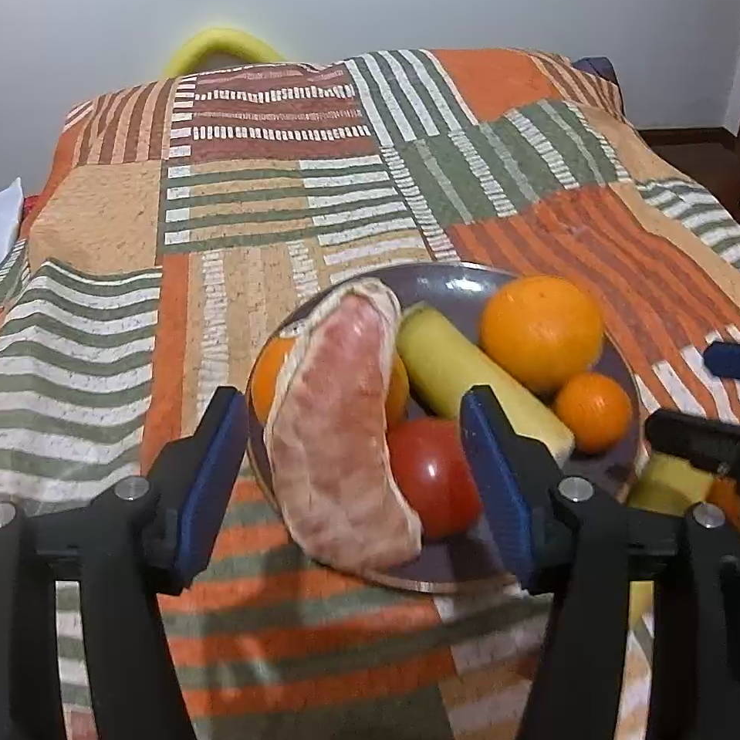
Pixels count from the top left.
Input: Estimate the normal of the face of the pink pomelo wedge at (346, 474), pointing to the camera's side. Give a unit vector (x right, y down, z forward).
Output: [0.11, 0.11, -0.99]
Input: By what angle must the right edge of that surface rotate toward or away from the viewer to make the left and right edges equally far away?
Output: turn it 4° toward the viewer
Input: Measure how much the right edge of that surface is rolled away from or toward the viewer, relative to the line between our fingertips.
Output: 4° away
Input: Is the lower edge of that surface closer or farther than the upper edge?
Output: farther
